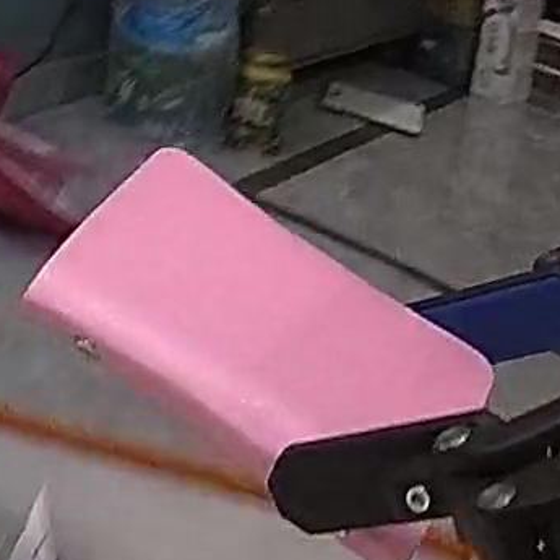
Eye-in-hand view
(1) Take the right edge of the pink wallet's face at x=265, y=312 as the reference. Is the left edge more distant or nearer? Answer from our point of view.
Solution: nearer
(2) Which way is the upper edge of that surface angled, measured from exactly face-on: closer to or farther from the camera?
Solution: farther
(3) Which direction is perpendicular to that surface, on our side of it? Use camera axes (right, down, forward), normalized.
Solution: (0.38, -0.69, -0.62)
